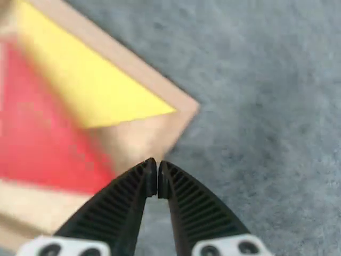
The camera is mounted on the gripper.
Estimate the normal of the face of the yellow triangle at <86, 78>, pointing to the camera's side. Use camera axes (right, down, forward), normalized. x=0.21, y=0.18, z=-0.96
